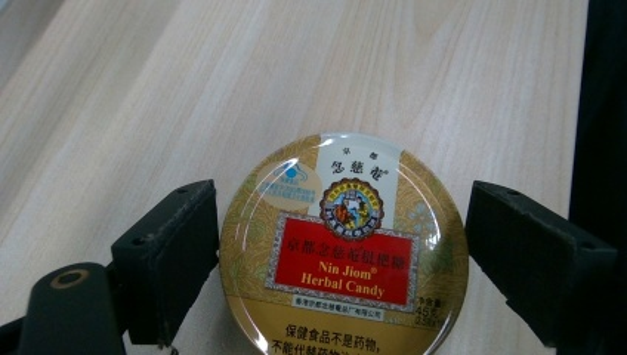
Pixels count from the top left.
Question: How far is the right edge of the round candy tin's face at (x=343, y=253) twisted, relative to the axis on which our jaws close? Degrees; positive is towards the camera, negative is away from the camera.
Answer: -2

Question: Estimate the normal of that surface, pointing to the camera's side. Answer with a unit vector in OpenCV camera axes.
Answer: [0.04, -0.25, -0.97]

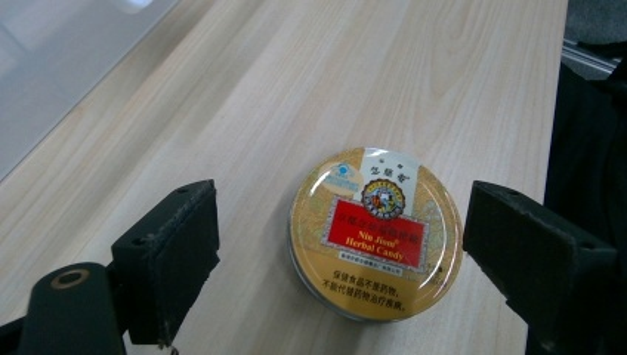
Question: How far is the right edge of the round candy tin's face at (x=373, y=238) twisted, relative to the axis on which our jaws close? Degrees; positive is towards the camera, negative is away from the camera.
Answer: -5

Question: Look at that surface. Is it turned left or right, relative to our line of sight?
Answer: Right

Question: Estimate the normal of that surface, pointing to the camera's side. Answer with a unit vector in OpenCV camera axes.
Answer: [0.09, -0.40, -0.91]

